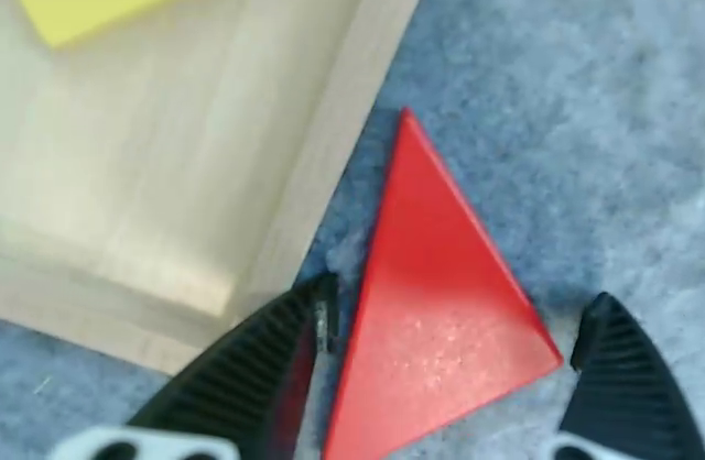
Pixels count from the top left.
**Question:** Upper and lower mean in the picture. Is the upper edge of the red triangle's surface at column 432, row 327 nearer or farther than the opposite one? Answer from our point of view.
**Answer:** Nearer

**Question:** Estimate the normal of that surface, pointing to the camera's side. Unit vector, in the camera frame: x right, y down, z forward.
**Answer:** x=-0.07, y=0.35, z=-0.93

